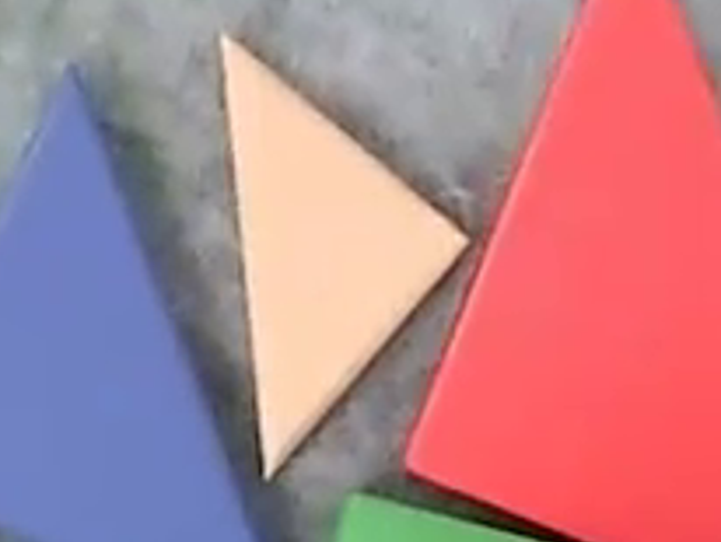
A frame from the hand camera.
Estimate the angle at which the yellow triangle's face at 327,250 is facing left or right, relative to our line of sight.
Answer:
right by 2 degrees
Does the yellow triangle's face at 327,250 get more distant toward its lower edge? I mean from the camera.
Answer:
no
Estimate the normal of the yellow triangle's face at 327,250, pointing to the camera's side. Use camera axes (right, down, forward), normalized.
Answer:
[0.05, -0.13, -0.99]
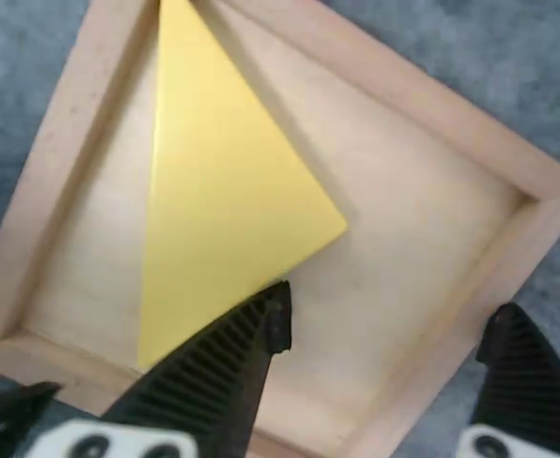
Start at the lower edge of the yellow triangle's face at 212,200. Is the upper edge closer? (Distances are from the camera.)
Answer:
yes
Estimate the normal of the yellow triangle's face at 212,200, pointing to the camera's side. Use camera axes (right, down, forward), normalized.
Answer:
[-0.03, 0.29, -0.96]
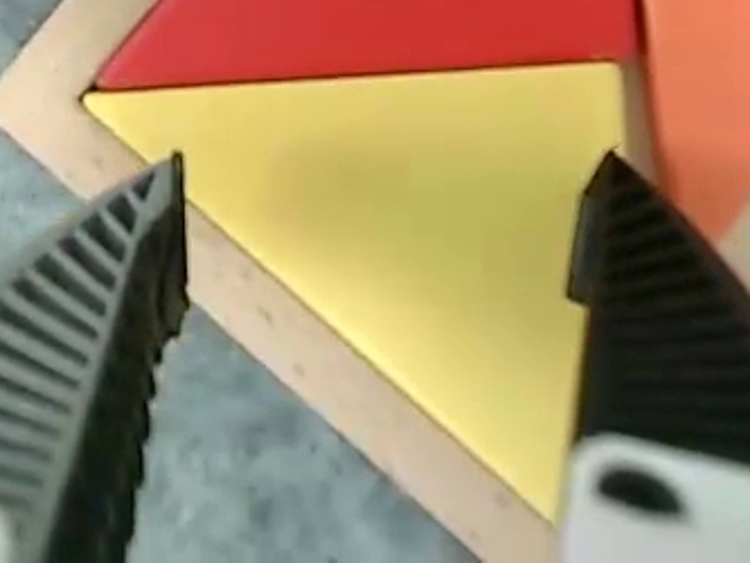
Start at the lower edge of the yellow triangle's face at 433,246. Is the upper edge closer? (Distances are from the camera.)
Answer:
yes
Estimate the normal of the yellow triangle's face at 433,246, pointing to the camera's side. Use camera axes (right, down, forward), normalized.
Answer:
[-0.03, 0.34, -0.94]
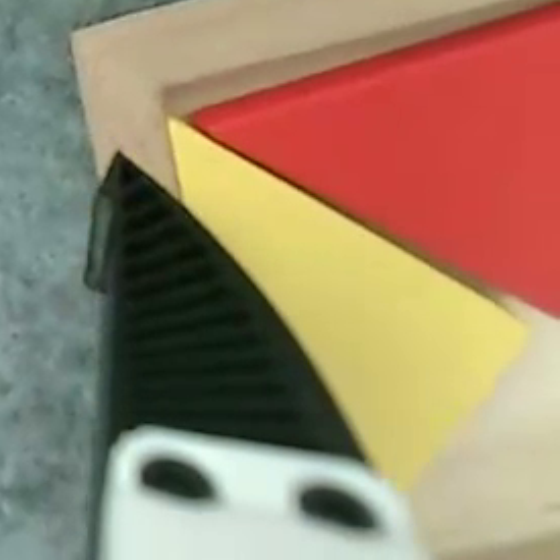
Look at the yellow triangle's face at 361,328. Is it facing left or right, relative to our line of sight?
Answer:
right
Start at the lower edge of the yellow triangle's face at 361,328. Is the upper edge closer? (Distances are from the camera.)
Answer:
yes
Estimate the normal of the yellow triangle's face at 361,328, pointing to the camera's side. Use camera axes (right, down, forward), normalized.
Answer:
[0.43, 0.39, -0.81]
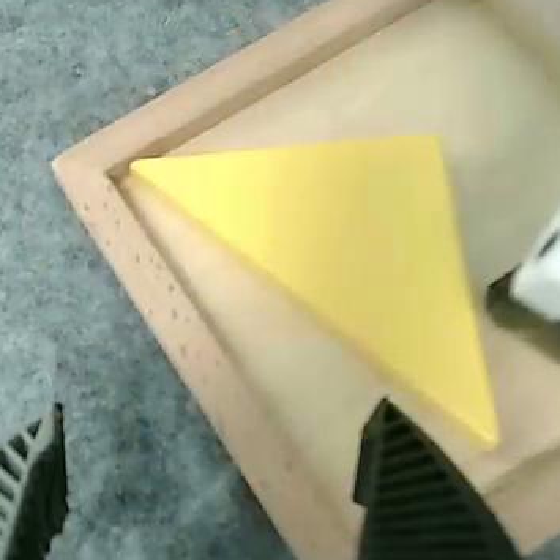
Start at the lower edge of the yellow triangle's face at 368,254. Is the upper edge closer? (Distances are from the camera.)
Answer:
no
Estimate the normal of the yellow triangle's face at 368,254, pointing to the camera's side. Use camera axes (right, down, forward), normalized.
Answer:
[0.09, -0.29, -0.95]
